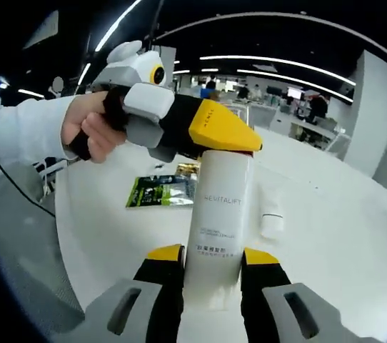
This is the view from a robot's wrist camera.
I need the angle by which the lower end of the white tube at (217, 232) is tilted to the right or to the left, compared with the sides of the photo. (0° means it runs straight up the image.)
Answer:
To the left by 9°
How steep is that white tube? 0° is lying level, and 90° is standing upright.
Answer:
45°
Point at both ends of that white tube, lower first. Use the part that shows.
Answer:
(203, 310) and (228, 151)
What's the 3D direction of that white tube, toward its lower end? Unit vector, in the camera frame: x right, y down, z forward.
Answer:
(-0.18, 0.95, -0.24)
